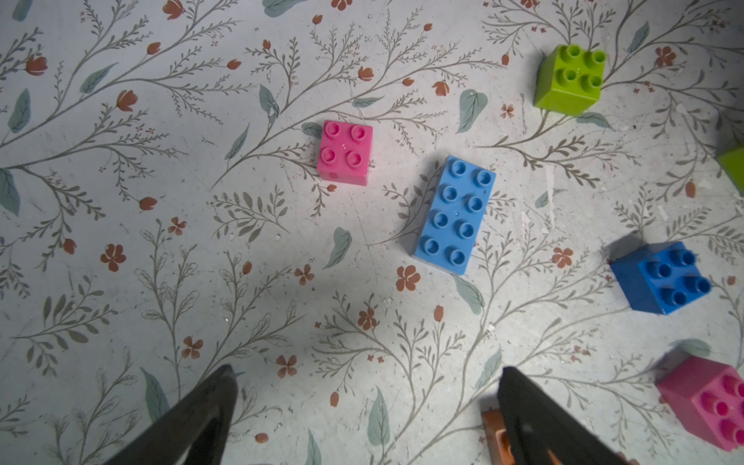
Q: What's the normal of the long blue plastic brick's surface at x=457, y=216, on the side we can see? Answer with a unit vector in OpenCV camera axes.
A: (0.00, -0.14, -0.99)
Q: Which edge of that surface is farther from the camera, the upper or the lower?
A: Upper.
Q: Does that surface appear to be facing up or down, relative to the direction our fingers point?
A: Up.
